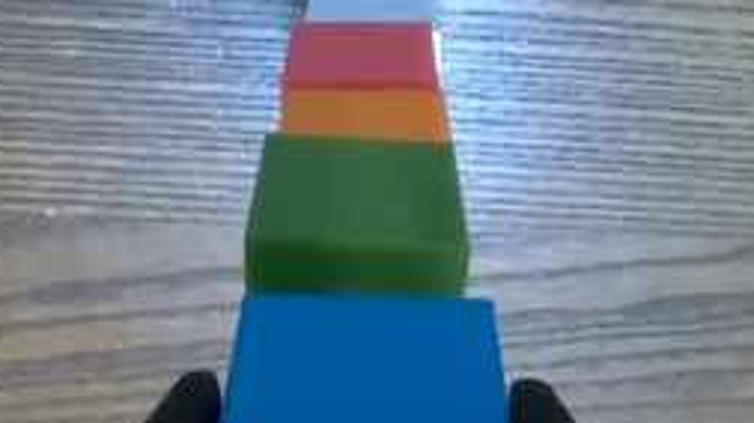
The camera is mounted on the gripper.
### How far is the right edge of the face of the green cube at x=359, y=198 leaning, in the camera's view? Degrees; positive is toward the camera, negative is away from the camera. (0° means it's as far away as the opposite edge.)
-6

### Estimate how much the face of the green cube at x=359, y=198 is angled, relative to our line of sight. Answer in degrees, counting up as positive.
52

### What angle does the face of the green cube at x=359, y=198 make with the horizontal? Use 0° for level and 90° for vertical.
82 degrees

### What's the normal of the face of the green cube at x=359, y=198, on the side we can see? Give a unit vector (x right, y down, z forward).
(0.07, -0.78, -0.63)

